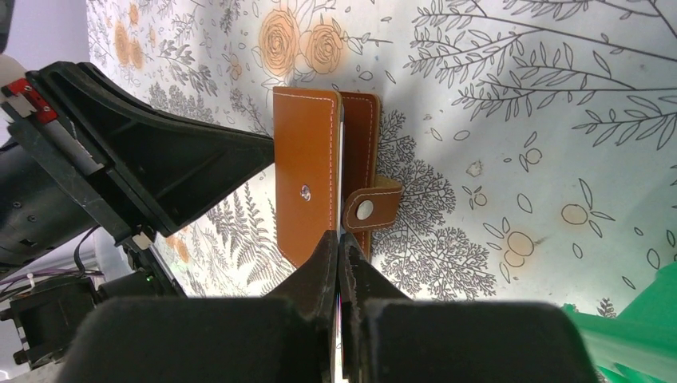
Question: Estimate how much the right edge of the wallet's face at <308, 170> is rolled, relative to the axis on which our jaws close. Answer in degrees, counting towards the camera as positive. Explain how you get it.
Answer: Normal (right, down, forward): [-0.82, 0.16, -0.56]
Line between the fingertips: [1.00, -0.01, -0.02]
Result: 54

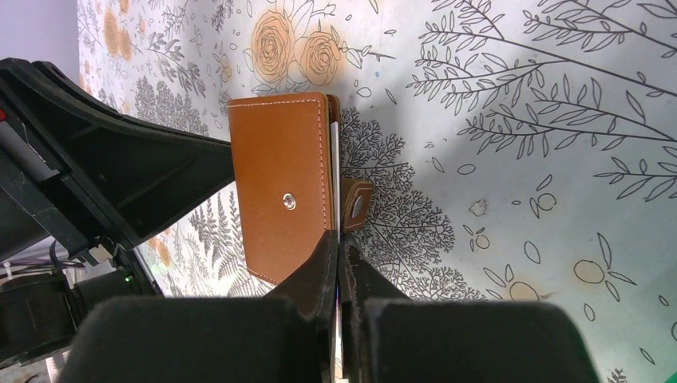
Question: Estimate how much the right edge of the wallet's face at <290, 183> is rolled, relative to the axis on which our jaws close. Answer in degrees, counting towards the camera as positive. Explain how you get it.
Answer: Normal (right, down, forward): [-0.61, 0.18, -0.77]
Line between the fingertips: [1.00, -0.01, -0.02]
Result: 37

